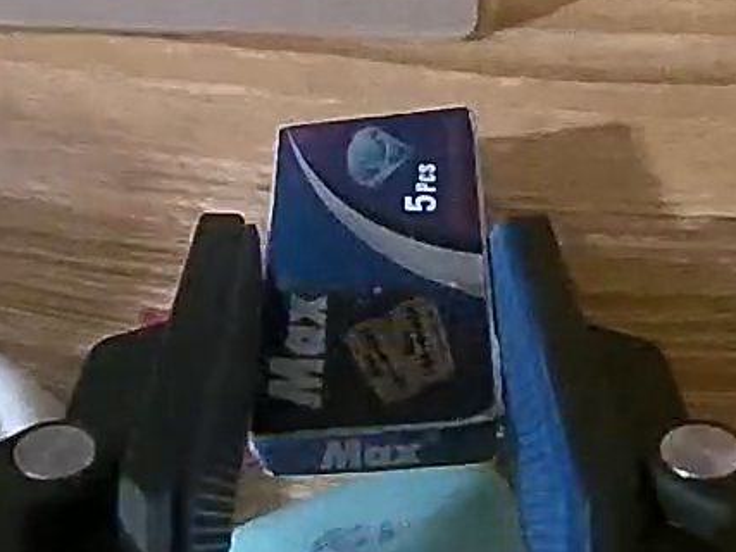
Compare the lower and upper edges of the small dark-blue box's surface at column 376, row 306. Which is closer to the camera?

lower

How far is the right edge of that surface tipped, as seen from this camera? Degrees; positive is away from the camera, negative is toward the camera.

-2

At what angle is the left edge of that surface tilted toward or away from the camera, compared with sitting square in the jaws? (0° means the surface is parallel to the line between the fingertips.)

3° away

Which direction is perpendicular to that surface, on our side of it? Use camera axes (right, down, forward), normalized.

(-0.04, -0.50, -0.87)

